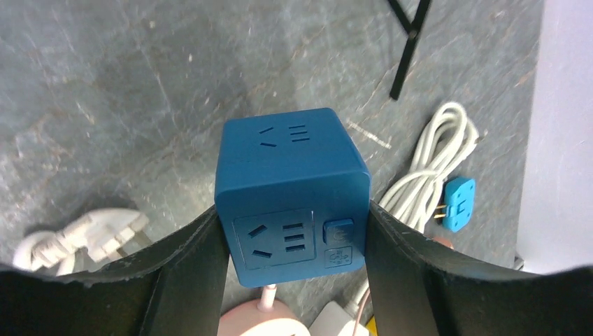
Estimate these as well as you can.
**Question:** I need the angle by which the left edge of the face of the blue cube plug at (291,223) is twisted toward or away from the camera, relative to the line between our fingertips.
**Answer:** toward by 9°

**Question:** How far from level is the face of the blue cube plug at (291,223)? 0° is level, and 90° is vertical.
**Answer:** 27°

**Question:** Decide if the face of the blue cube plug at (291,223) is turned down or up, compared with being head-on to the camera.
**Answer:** down

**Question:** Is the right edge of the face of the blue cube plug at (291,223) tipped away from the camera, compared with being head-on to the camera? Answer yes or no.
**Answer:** yes

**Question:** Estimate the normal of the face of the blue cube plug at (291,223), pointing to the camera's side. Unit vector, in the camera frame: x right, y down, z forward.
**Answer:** (0.15, 0.44, -0.89)

